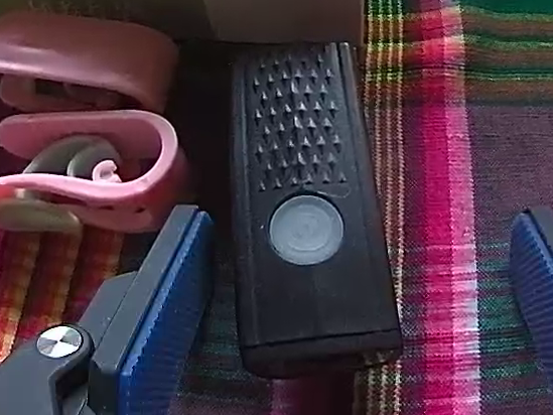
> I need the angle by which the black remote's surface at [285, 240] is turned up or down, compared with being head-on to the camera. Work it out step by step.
Normal (right, down, forward): [-0.09, -0.38, -0.92]
Result: Up by 19°
